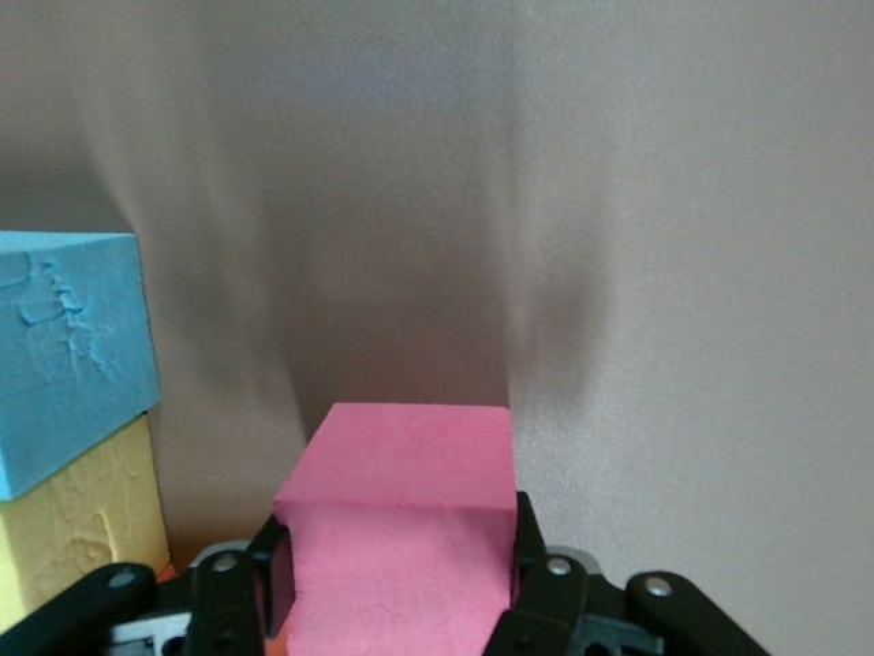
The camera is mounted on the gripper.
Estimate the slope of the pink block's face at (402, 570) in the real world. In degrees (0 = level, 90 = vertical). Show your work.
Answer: Normal (right, down, forward): (-0.10, 0.21, -0.97)
Up: (-0.09, 0.26, -0.96)
Result: 3 deg
